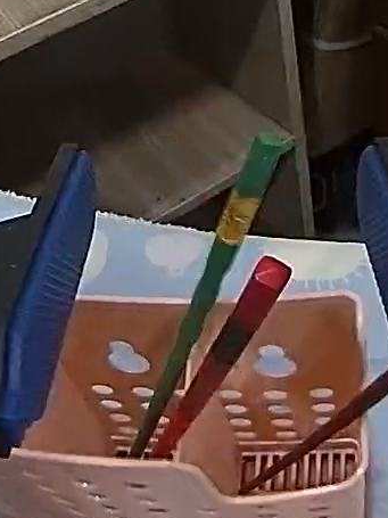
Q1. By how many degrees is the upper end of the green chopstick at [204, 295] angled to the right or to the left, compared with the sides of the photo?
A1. 23 deg right

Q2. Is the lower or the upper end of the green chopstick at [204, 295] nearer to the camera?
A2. Upper

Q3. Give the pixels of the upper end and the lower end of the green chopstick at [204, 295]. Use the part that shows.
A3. [273, 130] and [132, 458]

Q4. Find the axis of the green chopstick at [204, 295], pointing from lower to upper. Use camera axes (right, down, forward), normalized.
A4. (0.28, -0.72, -0.63)

